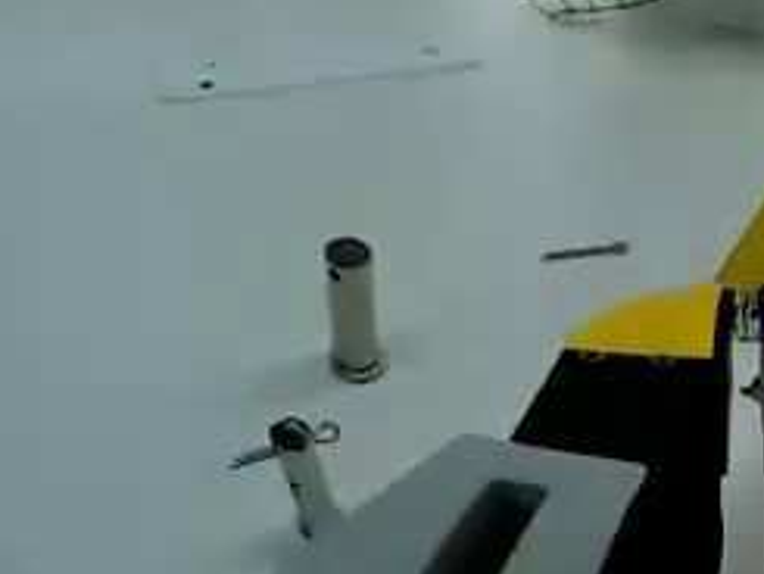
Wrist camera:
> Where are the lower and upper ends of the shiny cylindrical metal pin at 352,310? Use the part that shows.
359,382 and 347,239
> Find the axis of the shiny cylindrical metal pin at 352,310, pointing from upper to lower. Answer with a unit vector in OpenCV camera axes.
x=-0.01, y=0.74, z=0.67
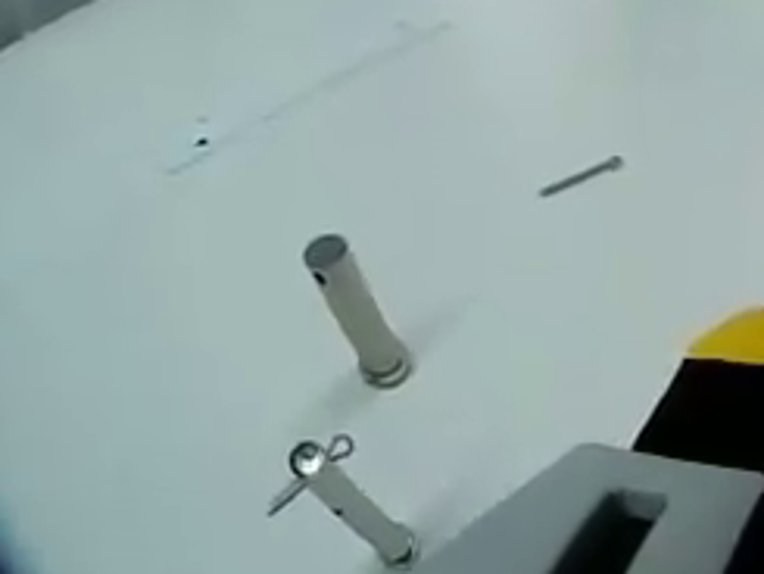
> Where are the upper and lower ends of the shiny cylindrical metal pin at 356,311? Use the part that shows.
320,237 and 397,384
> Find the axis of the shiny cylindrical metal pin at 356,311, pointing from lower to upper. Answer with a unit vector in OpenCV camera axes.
x=-0.32, y=-0.71, z=-0.63
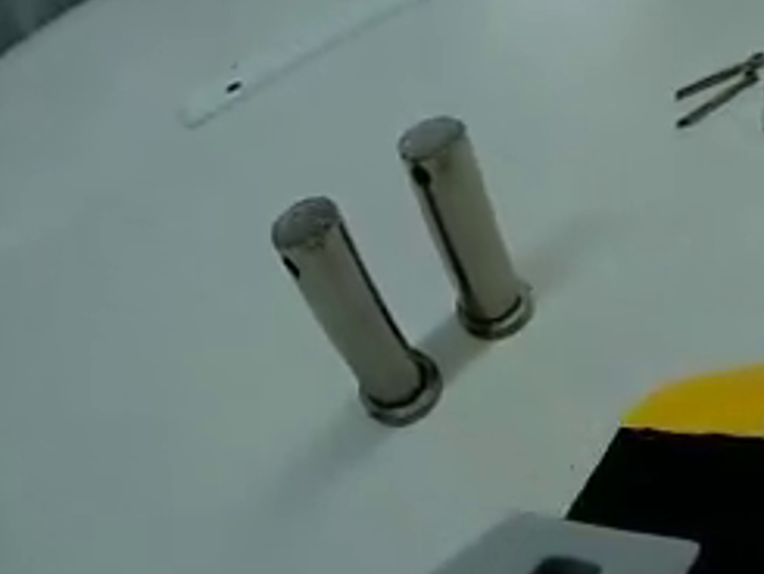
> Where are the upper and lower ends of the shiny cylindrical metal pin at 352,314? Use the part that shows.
294,205 and 420,417
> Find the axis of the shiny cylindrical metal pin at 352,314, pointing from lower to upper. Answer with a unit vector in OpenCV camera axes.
x=-0.36, y=-0.68, z=-0.64
